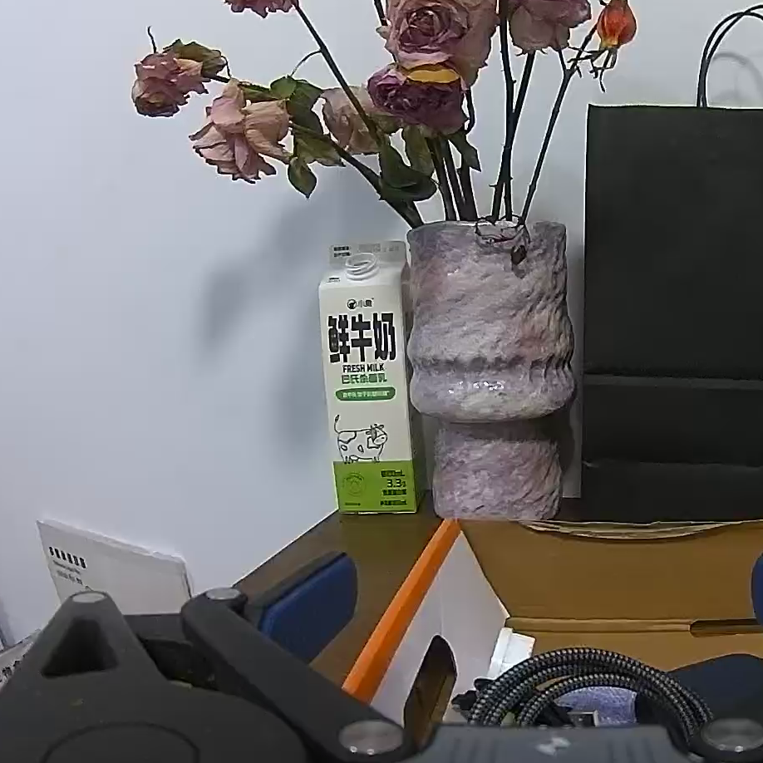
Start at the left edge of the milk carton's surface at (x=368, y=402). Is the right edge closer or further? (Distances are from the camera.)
closer
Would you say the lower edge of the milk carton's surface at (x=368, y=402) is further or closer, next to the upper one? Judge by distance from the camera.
further
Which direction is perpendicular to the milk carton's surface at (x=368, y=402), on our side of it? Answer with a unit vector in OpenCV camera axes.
(-0.23, 0.15, -0.96)
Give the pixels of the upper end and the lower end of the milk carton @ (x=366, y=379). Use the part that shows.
(x=359, y=243) and (x=379, y=514)
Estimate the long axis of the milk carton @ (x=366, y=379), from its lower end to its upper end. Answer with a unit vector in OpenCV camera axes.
(-0.07, -0.99, -0.13)
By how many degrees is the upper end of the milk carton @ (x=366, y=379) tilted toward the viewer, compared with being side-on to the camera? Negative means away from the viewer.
8
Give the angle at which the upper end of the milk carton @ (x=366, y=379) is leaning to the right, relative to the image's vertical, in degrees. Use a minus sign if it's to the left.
-4
